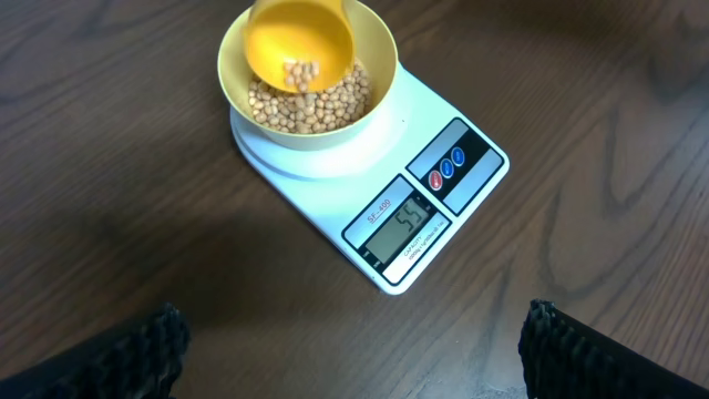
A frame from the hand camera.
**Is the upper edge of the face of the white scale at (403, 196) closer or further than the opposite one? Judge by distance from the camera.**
further

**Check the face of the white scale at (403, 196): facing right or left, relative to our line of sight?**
right

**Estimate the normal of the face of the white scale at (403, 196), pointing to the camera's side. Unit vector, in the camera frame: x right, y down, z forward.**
(0.12, -0.29, -0.95)

